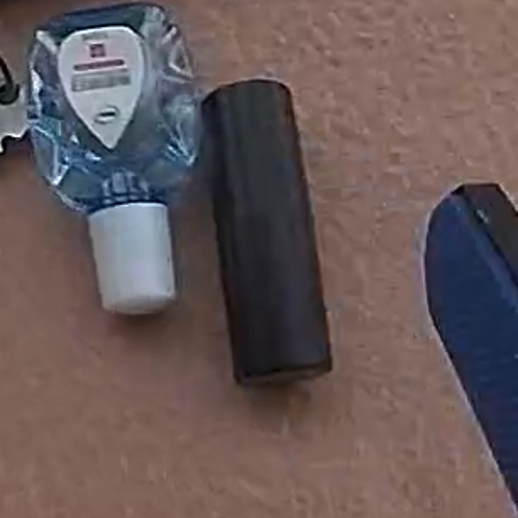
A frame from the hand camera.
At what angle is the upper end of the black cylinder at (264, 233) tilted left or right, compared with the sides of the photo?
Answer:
Left by 7°.
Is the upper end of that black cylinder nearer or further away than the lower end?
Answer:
Further away.
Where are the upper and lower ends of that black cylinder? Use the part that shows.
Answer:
(244, 80) and (282, 385)
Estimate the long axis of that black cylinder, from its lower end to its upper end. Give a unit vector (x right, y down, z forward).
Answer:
x=-0.12, y=-0.95, z=0.28
